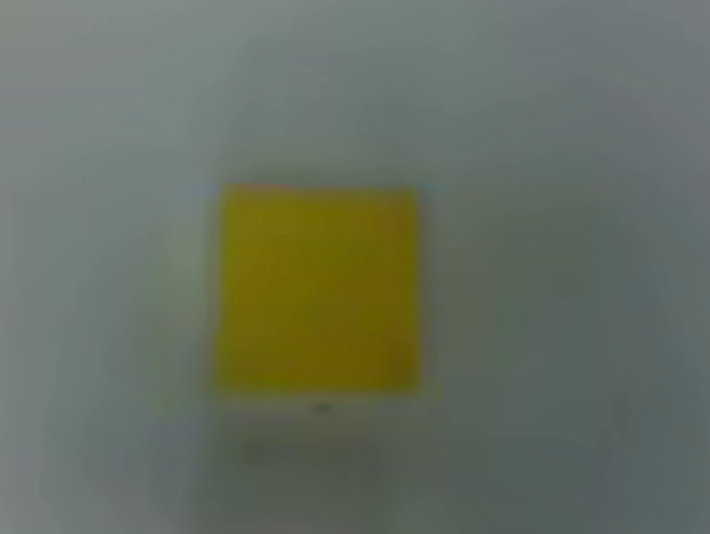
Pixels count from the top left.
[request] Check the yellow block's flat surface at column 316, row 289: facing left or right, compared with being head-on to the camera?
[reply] Right
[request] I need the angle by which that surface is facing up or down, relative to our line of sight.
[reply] Up by 9°
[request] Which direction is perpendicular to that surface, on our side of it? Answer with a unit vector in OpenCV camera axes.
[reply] (0.18, -0.16, -0.97)
